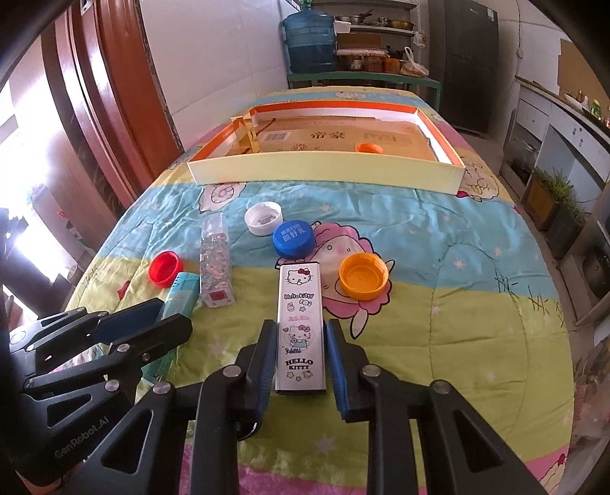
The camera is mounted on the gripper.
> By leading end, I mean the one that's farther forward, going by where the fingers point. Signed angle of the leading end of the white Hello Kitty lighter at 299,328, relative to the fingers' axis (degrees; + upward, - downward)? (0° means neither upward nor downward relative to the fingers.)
40
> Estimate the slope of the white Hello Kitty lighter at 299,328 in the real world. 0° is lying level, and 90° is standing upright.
2 deg
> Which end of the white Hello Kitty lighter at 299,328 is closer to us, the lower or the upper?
the lower end
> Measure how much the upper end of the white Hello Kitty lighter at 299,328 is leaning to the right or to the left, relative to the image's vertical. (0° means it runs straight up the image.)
0 deg
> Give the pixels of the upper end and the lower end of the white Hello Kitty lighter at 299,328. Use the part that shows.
298,262 and 299,393
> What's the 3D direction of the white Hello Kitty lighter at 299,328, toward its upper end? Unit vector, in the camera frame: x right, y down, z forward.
x=-0.02, y=-0.77, z=0.63
